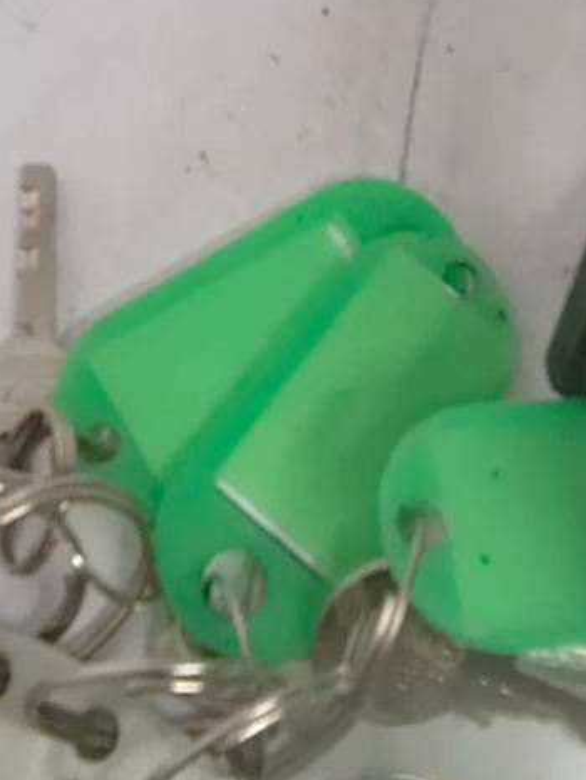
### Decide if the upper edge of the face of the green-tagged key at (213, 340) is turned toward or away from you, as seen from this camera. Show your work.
Normal (right, down, forward): [0.00, -0.34, -0.94]
Result: Away from me

